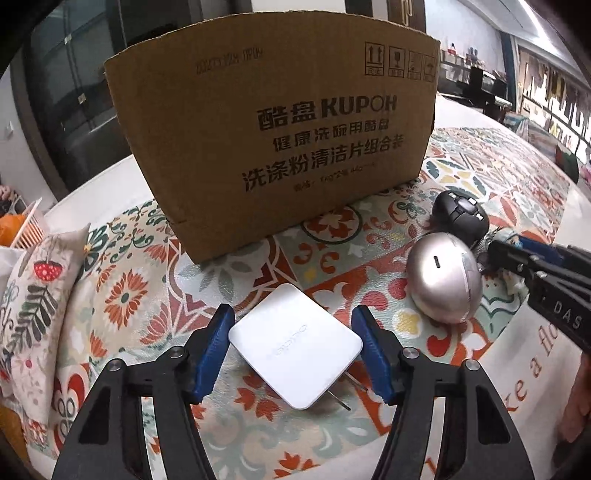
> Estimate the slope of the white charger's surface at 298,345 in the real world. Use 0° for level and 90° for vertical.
1°
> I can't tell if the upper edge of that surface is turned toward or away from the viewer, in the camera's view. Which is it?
Away
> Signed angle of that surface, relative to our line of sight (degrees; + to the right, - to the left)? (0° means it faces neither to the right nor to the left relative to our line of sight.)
-5
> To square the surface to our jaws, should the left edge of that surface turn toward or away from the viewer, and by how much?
Turn it toward the viewer by 7°
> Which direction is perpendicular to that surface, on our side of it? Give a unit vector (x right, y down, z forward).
x=-0.09, y=-0.65, z=-0.75
